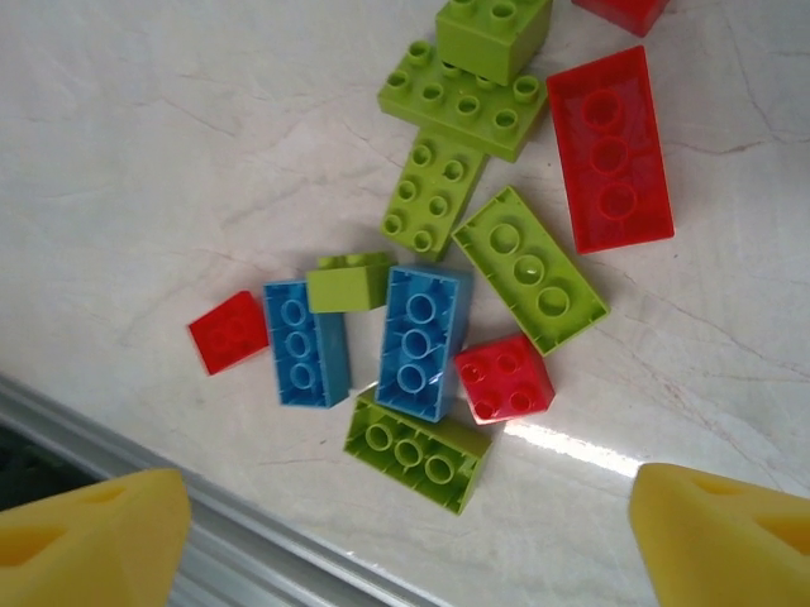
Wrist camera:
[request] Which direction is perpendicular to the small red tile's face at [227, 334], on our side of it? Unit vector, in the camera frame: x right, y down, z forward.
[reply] x=-0.37, y=0.21, z=-0.90
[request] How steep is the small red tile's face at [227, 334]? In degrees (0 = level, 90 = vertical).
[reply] 5°
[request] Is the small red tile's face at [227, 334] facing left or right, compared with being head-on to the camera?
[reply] left
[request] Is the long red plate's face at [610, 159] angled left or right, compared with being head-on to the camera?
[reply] left
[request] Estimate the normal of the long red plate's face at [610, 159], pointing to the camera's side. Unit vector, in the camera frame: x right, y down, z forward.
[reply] x=-0.51, y=0.13, z=-0.85
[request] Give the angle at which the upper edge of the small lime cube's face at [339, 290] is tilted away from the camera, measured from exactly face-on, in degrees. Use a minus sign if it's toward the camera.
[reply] -11
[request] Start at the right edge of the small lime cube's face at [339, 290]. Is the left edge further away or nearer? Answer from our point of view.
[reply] further away
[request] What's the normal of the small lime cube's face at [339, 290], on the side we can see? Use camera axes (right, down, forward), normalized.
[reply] x=-0.44, y=0.18, z=-0.88
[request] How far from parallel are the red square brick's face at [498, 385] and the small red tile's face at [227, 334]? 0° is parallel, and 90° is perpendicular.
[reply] 2°
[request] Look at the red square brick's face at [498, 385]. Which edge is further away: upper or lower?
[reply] the lower edge
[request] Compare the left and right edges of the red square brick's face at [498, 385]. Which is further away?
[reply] the left edge
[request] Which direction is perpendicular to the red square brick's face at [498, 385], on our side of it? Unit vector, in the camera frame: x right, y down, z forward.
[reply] x=-0.40, y=0.19, z=-0.89
